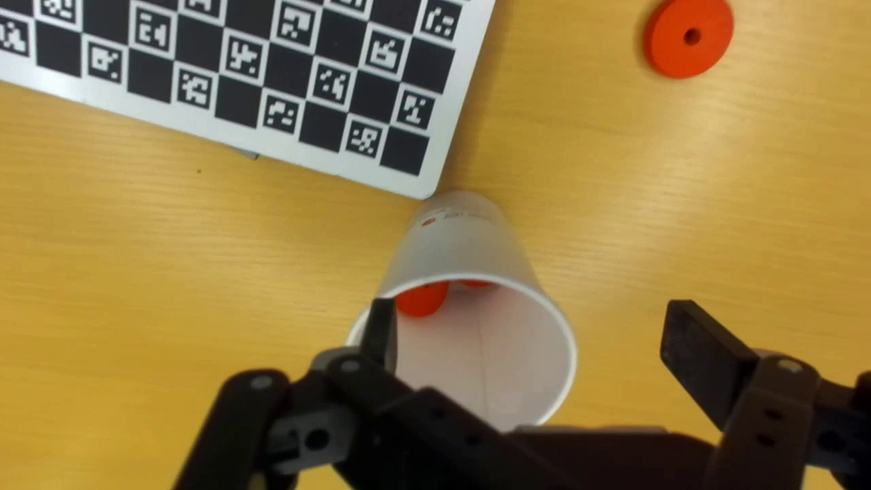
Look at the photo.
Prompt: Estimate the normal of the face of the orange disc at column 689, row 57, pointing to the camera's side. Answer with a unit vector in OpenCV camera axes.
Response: x=-0.08, y=0.47, z=-0.88

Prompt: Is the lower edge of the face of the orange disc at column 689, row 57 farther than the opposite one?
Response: Yes

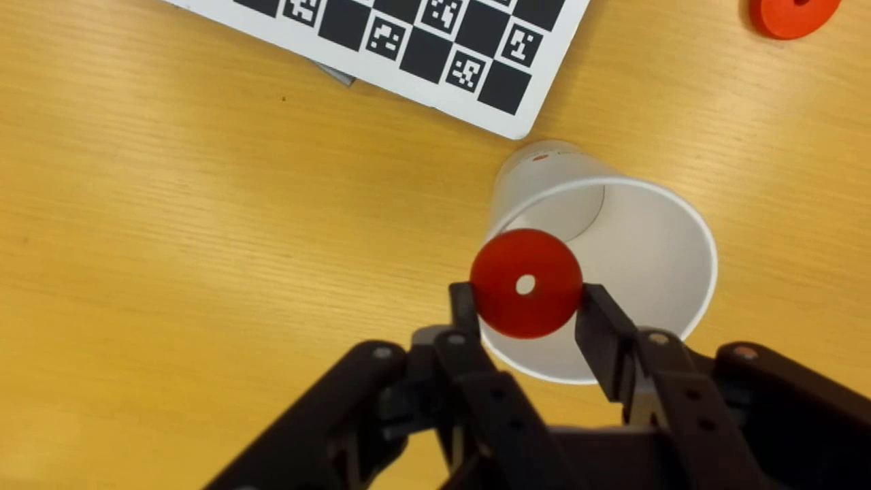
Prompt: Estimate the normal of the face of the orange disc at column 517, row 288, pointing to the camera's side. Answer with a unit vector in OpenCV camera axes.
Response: x=-0.05, y=0.00, z=-1.00

